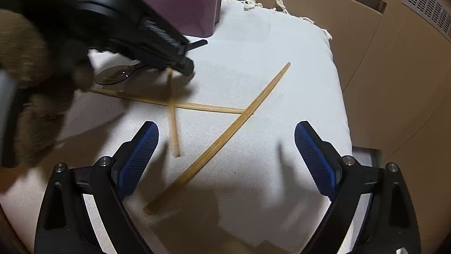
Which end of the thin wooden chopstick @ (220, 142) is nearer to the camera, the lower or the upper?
The lower end.
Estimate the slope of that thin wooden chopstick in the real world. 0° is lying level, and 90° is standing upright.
0 degrees.
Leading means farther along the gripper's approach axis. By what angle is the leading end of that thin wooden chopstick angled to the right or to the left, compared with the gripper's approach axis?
To the right by 41 degrees.
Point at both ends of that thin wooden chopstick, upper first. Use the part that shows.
(289, 62) and (145, 212)
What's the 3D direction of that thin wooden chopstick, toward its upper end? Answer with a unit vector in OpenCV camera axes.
[0.62, -0.65, 0.43]
